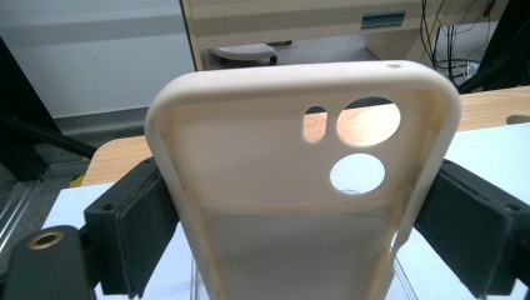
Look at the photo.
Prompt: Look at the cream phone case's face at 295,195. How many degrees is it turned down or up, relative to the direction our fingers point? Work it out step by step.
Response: Normal (right, down, forward): x=0.00, y=0.51, z=-0.86
Fingers: x=0.00, y=-0.30, z=0.95
Result: down by 13°

